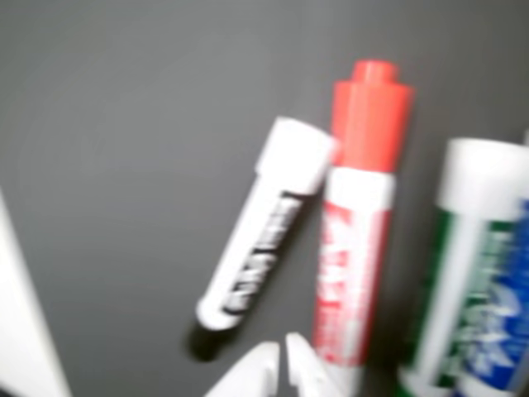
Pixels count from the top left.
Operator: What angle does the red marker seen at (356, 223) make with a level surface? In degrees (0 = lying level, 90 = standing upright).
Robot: 4 degrees
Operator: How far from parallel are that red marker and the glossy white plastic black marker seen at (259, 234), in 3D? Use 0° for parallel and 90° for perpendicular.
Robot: 22 degrees
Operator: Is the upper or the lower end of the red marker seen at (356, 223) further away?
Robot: lower
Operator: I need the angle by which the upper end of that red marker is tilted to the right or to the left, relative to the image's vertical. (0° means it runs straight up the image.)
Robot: right by 8 degrees
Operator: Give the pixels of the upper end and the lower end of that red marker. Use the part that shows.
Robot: (379, 60) and (333, 391)
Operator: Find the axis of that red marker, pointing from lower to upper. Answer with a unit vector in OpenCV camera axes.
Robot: (0.04, -0.96, -0.26)
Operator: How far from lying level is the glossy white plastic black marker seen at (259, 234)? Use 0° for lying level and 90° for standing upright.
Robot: 2 degrees
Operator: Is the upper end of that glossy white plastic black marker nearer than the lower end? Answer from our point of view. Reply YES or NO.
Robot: YES
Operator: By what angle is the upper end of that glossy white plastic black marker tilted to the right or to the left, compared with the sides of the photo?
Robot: right by 25 degrees
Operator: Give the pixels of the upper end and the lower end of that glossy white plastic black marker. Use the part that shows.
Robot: (310, 125) and (202, 355)
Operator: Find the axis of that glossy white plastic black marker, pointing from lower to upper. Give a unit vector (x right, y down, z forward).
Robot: (0.38, -0.84, -0.39)
